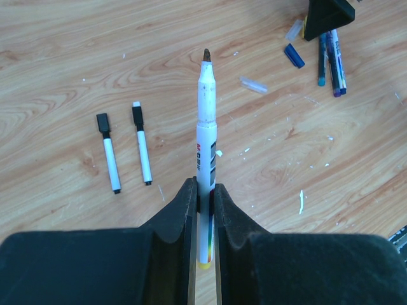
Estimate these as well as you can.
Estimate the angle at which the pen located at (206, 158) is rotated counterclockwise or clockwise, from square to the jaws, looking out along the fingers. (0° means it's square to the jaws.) 0°
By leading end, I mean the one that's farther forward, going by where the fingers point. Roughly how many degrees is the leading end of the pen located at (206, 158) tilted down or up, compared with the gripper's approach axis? 64° up
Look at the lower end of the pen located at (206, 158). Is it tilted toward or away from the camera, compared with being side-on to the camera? away from the camera
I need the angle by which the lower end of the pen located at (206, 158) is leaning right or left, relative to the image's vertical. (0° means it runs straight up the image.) 1° left
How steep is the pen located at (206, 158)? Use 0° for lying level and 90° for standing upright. 35°
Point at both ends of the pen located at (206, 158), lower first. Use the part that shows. (205, 269) and (208, 49)
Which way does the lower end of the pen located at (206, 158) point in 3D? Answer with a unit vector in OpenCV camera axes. [-0.01, 0.92, 0.39]
